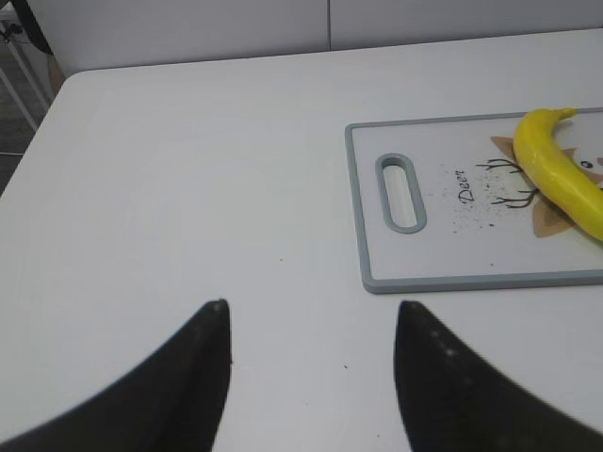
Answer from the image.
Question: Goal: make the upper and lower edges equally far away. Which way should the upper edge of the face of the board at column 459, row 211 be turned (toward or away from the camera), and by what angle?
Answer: turn it toward the camera by 42°

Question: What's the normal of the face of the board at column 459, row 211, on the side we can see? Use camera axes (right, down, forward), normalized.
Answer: (-0.08, -0.64, -0.76)

